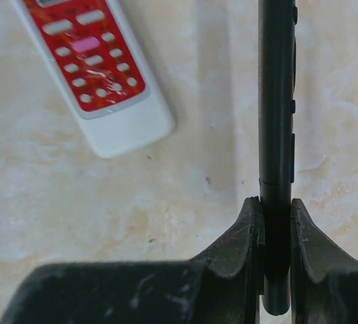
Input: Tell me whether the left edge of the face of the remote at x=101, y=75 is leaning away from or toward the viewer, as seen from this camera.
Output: Away.
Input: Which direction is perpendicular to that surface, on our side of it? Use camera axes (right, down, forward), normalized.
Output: [-0.13, 0.12, -0.98]
